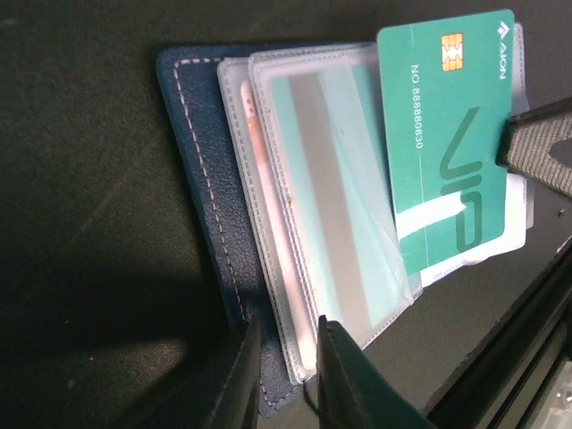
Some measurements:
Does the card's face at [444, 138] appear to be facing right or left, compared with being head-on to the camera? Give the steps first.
Normal (right, down, forward): (0.37, 0.25, -0.89)
Result: right
